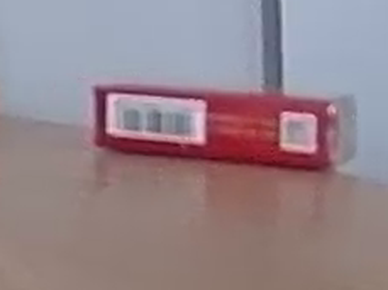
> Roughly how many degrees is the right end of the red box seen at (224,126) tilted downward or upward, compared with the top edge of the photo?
5° downward
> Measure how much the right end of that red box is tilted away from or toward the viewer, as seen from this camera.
16° toward the viewer
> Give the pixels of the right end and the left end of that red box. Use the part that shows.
(352,138) and (94,116)
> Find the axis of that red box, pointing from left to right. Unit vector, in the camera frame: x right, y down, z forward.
x=0.96, y=0.05, z=-0.29
